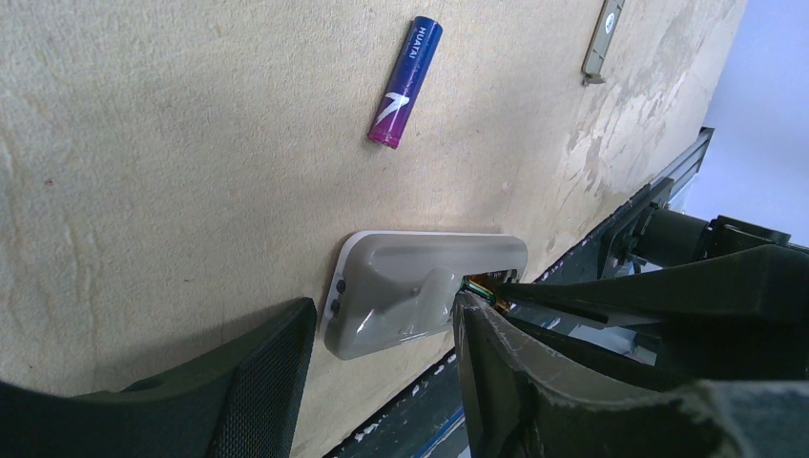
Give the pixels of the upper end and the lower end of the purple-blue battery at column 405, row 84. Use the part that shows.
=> column 430, row 19 and column 381, row 143
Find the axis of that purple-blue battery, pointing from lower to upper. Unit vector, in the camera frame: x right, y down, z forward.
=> x=0.37, y=-0.92, z=-0.07
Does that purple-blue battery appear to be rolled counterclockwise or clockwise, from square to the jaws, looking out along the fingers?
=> clockwise
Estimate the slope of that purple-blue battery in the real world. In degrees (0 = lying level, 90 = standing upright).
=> 1 degree
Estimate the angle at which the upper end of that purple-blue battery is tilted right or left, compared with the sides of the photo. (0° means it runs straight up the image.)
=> right by 22 degrees
